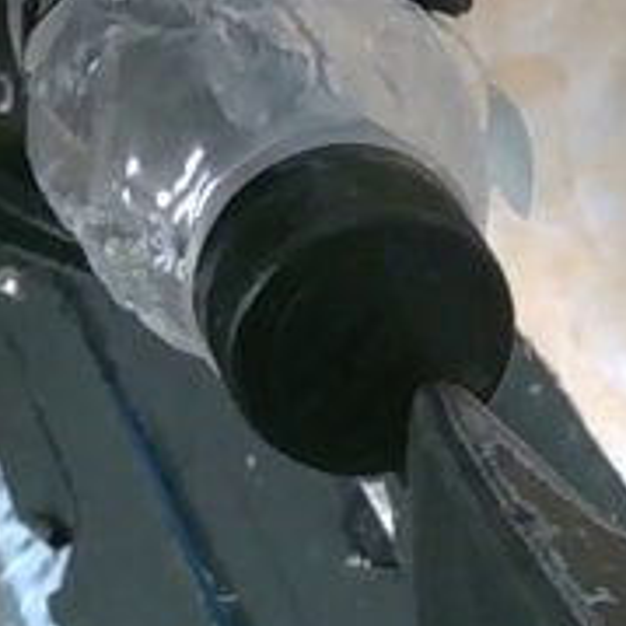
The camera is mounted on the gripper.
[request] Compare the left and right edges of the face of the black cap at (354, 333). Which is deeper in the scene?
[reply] The right edge
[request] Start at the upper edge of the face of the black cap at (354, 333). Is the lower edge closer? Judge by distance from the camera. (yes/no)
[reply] No
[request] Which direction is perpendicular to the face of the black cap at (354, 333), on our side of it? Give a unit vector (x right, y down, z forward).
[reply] (0.20, 0.37, -0.91)
